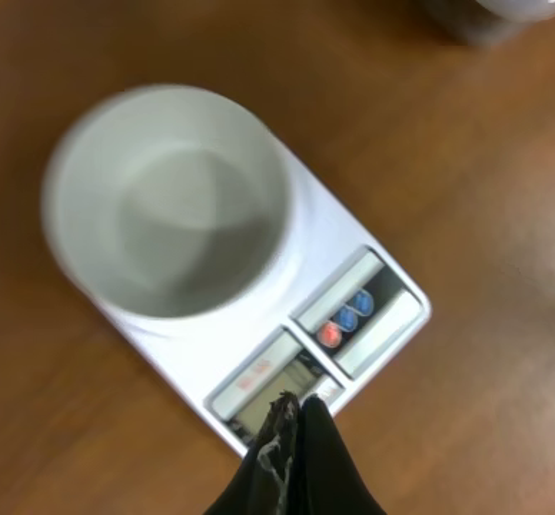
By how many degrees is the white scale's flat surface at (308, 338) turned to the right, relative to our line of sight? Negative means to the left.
8
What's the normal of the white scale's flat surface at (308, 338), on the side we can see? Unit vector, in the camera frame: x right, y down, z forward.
(0.07, -0.06, -1.00)
